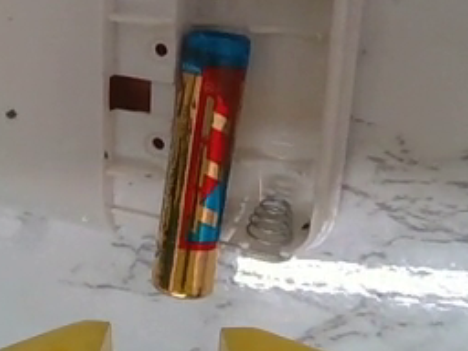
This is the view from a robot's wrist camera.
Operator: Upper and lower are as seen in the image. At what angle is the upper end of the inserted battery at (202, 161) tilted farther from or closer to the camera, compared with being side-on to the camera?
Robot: 18° closer
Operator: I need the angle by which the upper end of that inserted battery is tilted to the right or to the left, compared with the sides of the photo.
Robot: 9° right
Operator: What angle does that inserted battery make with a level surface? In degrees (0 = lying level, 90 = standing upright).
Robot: 7°
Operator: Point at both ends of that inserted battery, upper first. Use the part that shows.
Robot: (223, 30) and (179, 297)
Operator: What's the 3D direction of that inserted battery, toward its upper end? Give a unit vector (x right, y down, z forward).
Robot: (0.17, -0.94, -0.31)
